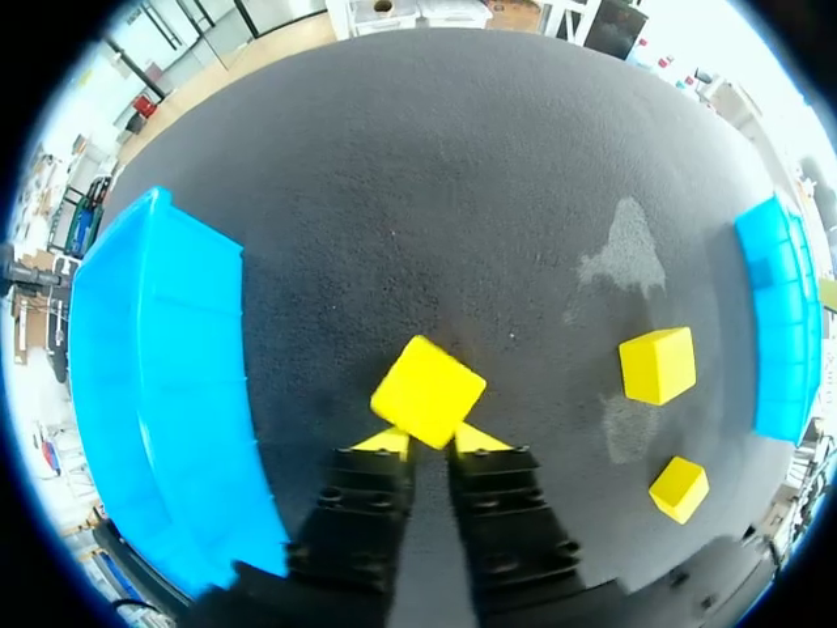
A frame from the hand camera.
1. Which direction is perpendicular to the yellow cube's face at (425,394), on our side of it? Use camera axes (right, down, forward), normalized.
(-0.02, -0.06, -1.00)
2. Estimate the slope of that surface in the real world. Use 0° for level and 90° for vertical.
4°.
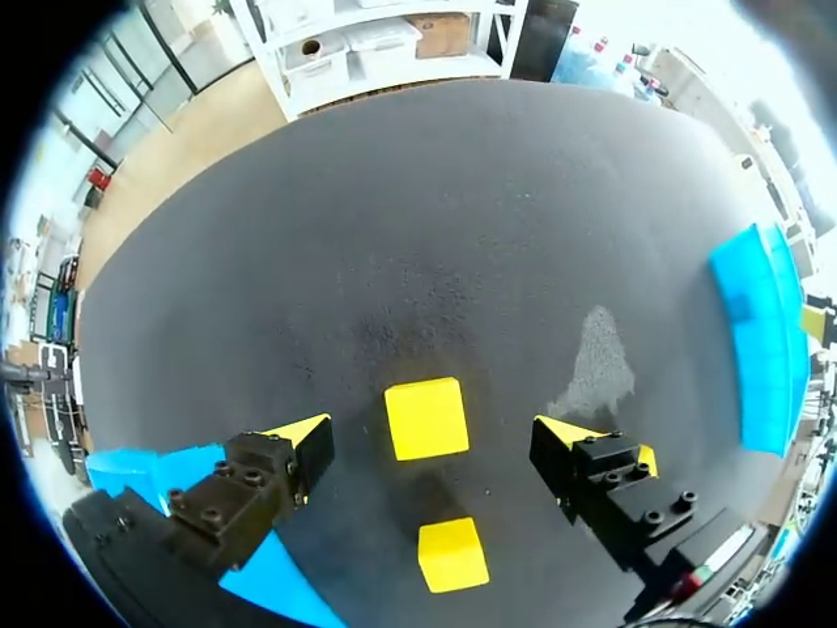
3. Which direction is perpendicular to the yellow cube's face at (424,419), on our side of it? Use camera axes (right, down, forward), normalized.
(-0.02, -0.18, -0.98)
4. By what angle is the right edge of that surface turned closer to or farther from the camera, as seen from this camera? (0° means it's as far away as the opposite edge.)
0°.
